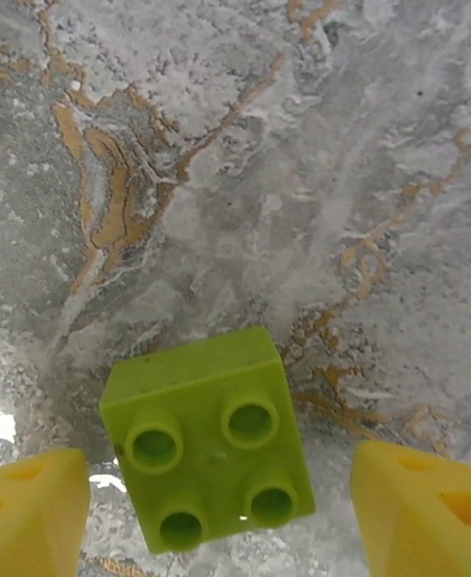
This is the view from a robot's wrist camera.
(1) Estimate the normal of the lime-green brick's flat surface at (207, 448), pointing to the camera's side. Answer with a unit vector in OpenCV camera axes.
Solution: (0.09, 0.19, -0.98)
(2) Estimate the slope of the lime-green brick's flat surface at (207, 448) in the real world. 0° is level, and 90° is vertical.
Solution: 2°
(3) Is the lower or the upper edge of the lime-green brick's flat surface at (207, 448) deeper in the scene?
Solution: the lower edge
